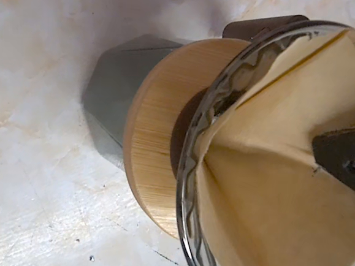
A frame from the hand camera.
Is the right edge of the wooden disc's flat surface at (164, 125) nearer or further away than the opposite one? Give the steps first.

Normal (right, down, forward): [0.43, 0.13, -0.89]
Result: further away

